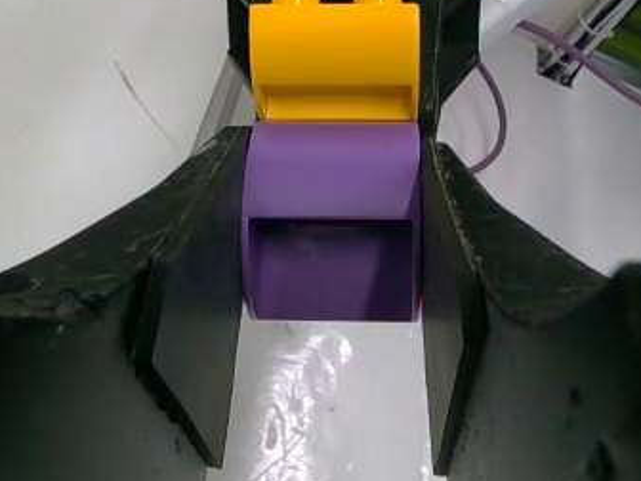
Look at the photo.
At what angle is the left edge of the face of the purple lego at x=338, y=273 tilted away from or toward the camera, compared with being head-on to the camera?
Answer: Away by 5 degrees
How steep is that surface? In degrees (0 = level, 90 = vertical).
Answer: 52 degrees
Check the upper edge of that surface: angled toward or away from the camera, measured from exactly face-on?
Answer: Toward
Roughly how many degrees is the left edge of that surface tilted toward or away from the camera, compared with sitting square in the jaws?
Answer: Away by 3 degrees
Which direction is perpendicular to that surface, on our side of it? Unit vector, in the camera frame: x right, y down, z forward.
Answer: x=-0.11, y=0.22, z=-0.97
